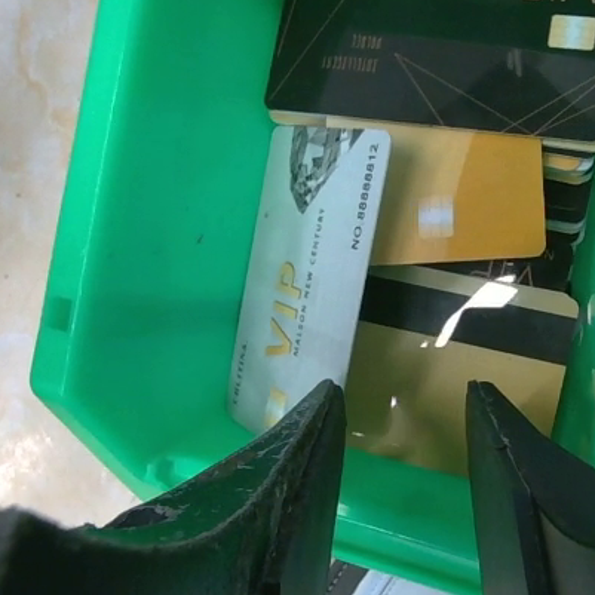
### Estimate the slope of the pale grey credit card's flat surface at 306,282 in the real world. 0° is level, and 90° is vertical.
25 degrees.

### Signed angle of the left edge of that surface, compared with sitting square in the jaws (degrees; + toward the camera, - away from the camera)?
-37

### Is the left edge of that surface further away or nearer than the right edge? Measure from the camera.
Further away.

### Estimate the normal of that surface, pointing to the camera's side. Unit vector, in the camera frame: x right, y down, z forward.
x=-0.74, y=-0.04, z=-0.67

